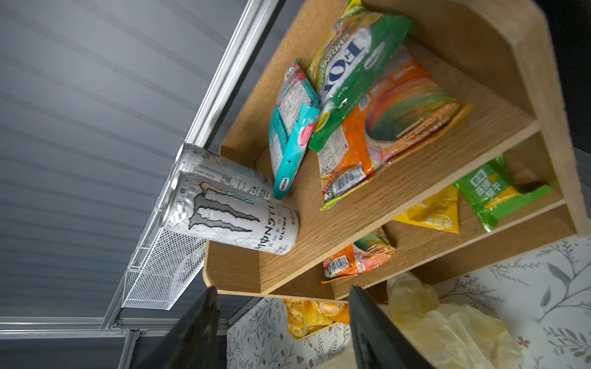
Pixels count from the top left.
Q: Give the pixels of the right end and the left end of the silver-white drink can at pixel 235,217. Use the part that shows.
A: 296,236 and 166,196
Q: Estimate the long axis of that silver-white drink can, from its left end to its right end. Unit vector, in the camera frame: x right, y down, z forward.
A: x=0.77, y=0.34, z=0.54
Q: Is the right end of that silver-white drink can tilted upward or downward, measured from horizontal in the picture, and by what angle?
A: 17 degrees down
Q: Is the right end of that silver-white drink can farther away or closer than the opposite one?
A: Farther away
